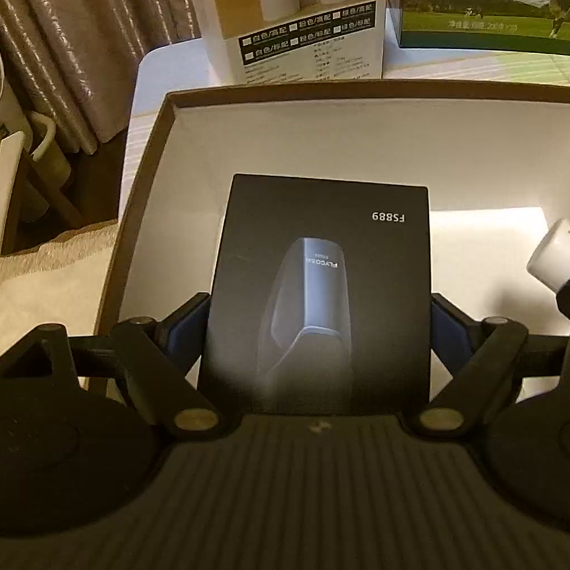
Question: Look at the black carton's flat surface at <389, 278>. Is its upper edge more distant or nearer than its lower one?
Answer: more distant

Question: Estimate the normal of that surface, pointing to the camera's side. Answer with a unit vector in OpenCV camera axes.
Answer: [-0.08, -0.25, -0.97]

